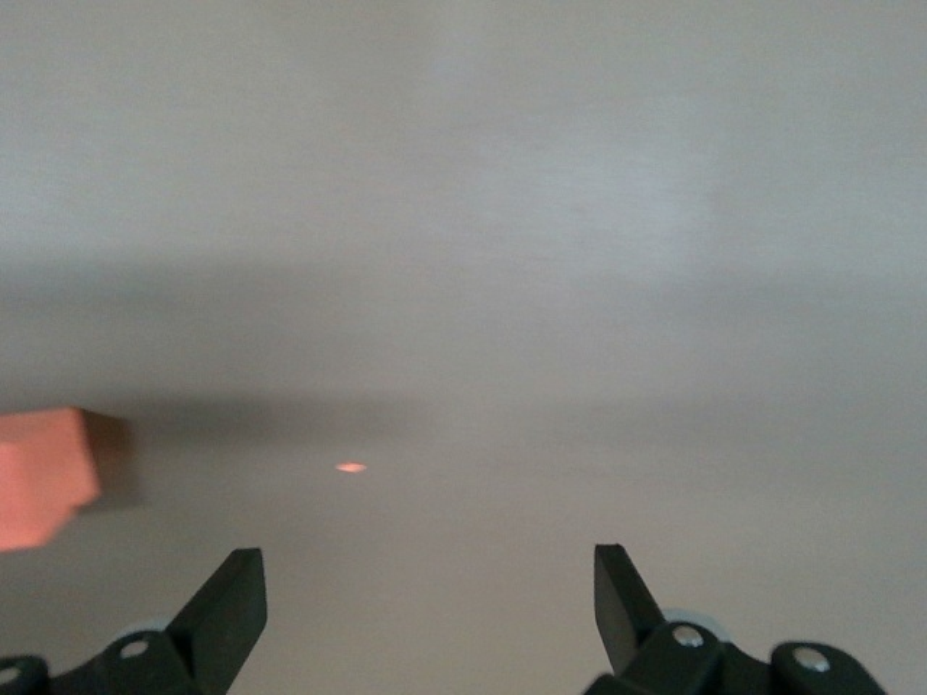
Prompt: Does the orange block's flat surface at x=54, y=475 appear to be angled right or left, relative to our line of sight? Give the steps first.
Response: Normal (right, down, forward): x=0.97, y=-0.18, z=0.17
Result: right

